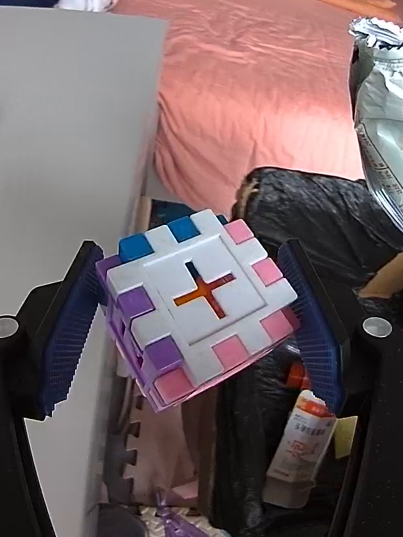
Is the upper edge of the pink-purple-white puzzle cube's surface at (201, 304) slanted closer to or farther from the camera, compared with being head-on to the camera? farther from the camera
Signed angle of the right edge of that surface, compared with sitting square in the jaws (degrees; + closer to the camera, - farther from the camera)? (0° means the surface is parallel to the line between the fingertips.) -7
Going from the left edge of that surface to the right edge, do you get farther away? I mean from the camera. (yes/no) yes
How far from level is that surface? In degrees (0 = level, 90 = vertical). 5 deg
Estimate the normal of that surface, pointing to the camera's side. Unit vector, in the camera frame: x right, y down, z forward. (0.15, -0.44, -0.88)
